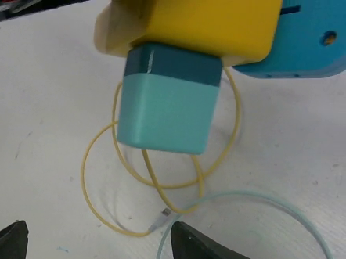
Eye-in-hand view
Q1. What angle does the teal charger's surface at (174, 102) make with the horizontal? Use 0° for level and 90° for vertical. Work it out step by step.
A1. Normal (right, down, forward): (0.42, 0.12, -0.90)
Up: (-0.28, -0.34, -0.90)
Result: 49°

